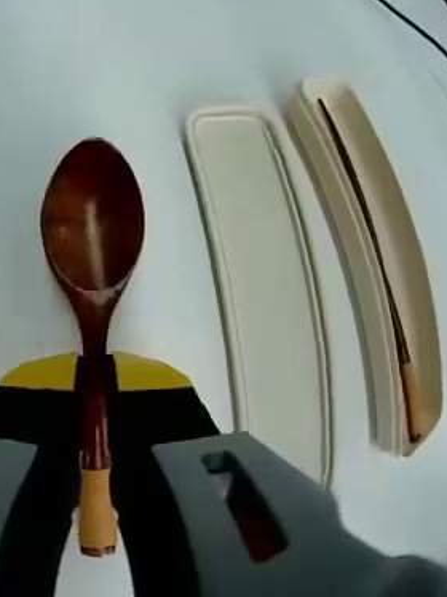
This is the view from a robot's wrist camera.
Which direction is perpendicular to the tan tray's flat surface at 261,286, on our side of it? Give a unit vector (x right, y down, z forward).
(0.38, -0.08, -0.92)
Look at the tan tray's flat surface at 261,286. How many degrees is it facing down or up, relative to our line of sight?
Up by 7°
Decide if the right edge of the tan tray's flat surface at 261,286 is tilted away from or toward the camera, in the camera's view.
Away
